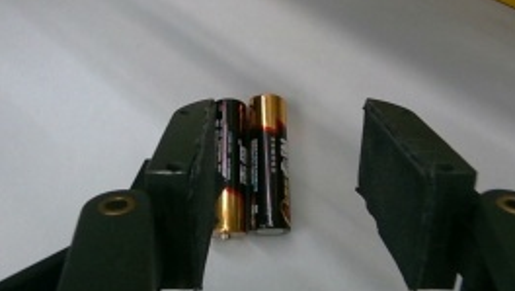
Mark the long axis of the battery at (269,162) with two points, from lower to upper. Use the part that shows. (272,233) and (266,94)
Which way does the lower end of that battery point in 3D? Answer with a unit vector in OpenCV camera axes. (0.03, 0.94, -0.35)
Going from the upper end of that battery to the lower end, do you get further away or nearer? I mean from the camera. Nearer.
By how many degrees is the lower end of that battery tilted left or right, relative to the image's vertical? 3° right.
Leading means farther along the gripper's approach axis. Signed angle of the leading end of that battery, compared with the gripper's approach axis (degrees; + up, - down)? 47
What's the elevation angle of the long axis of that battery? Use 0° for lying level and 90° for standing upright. 2°.
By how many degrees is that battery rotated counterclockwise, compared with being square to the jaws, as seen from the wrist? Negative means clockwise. 2
